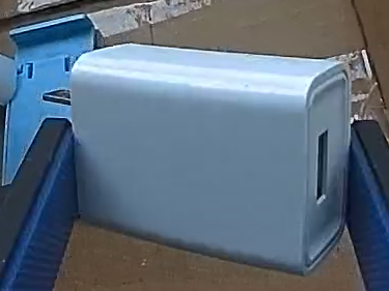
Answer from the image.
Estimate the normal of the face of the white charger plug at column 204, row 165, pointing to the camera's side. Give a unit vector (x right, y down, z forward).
(-0.42, 0.24, -0.88)

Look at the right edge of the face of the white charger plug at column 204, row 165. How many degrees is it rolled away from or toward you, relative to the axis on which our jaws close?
24 degrees toward

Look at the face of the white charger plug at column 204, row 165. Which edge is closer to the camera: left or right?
right

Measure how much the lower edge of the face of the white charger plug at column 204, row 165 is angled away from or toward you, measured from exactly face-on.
17 degrees away

